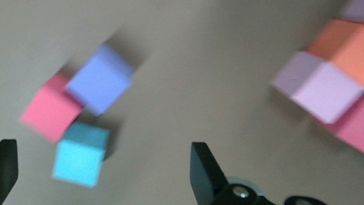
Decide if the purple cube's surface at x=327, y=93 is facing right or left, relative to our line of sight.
right

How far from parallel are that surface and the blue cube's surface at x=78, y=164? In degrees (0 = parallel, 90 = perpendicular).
3°

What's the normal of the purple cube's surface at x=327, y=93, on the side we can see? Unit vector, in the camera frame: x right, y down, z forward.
(0.13, 0.39, -0.91)

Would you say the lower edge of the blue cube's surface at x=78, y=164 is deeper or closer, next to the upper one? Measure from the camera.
deeper

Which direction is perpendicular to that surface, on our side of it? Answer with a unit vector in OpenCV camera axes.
(0.10, 0.36, -0.93)

